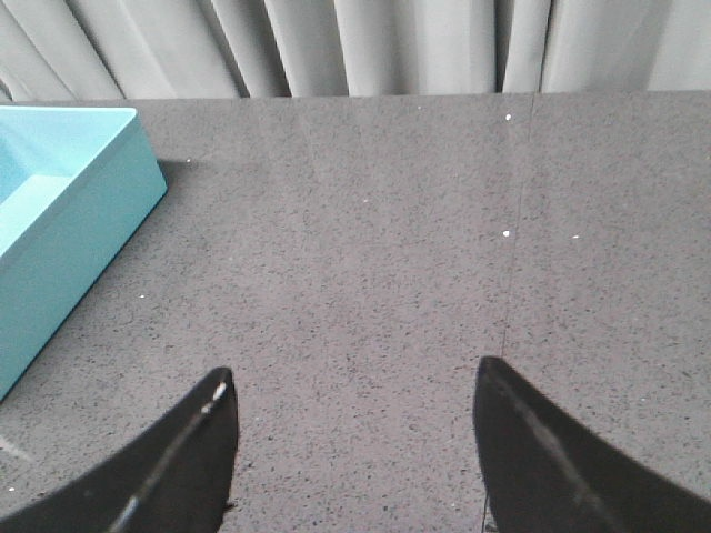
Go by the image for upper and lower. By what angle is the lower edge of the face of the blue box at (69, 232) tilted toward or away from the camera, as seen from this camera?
Away by 12 degrees

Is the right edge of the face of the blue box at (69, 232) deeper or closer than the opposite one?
Deeper

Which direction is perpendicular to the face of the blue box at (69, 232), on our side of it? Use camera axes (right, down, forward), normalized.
(0.95, 0.17, -0.27)

